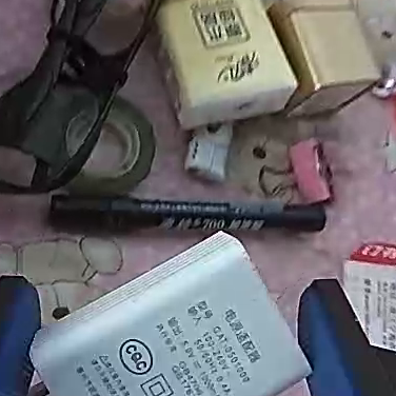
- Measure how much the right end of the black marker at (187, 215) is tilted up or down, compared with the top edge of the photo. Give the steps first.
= Ends: right (326, 217); left (48, 211)
Result: 1° down
